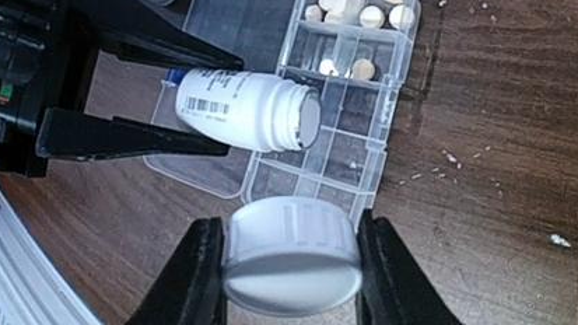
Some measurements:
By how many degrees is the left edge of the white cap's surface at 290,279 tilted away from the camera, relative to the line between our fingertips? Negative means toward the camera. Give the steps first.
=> Normal (right, down, forward): (0.03, 0.67, -0.74)
Line between the fingertips: (1.00, -0.02, -0.01)
Result: -2
